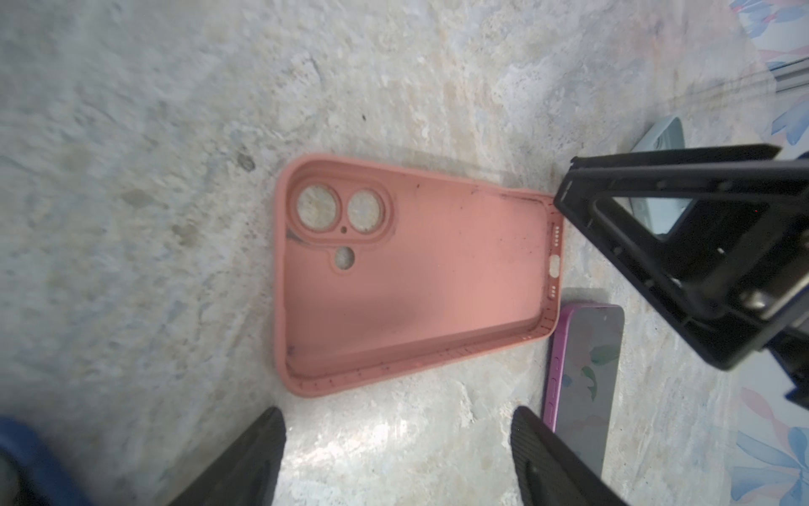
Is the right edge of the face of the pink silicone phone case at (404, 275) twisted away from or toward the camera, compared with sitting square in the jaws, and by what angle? Away by 29°.
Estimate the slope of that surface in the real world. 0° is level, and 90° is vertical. 0°.
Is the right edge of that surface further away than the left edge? Yes.
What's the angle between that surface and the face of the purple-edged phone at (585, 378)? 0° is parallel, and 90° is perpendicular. 2°.
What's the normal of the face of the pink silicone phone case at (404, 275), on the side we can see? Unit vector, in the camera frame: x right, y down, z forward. [0.51, 0.06, -0.86]
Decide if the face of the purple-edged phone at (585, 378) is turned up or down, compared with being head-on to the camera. Down.
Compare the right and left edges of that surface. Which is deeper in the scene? Right.
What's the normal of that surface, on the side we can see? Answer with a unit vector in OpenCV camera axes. [0.51, 0.10, -0.86]
